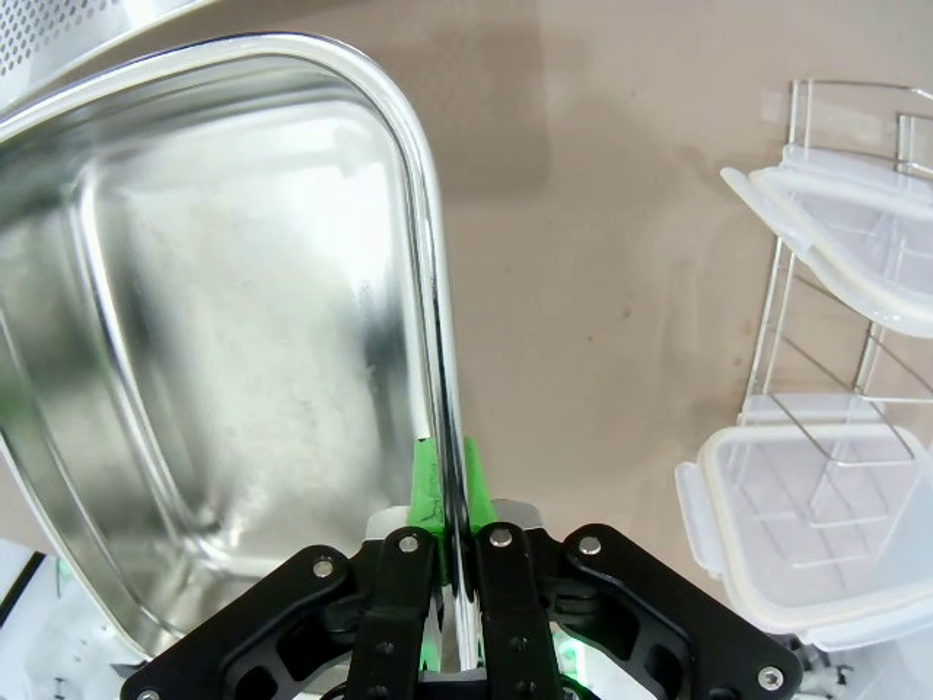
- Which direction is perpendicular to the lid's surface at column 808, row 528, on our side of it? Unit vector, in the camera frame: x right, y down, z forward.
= [0.07, -0.79, -0.61]
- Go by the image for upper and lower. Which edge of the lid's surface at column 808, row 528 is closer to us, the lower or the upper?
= lower
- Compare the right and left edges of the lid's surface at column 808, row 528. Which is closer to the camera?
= left
